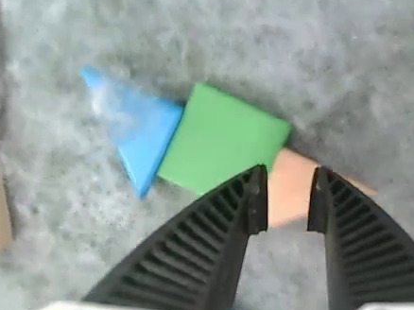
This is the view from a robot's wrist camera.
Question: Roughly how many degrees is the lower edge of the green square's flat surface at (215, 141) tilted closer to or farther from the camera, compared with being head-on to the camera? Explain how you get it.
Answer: Normal (right, down, forward): (-0.22, 0.18, -0.96)
Result: 9 degrees farther from the camera

